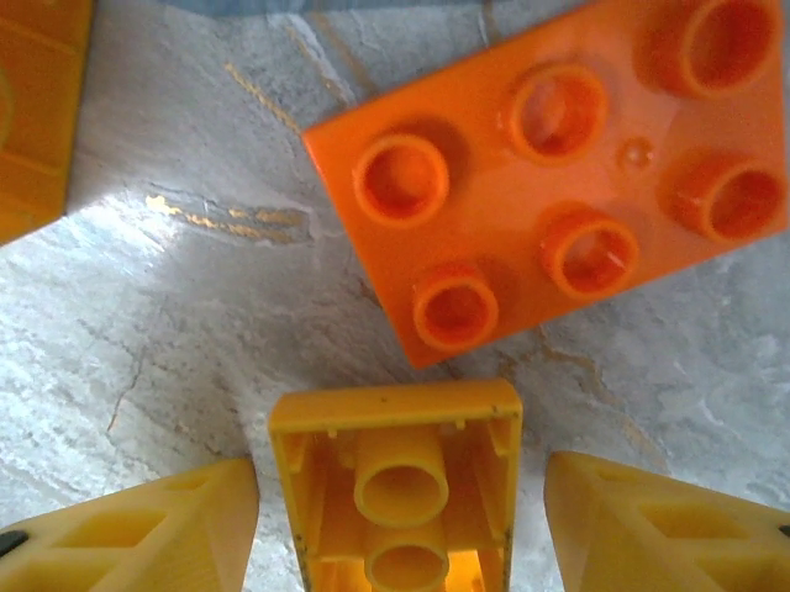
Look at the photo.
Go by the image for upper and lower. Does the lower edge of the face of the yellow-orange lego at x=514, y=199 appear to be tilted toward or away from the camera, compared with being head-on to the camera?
Away
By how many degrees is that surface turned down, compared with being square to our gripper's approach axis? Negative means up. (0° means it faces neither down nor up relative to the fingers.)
0
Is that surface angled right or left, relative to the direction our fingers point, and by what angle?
Right by 2 degrees
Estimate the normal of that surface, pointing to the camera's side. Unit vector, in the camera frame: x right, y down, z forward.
(0.04, 0.43, -0.90)
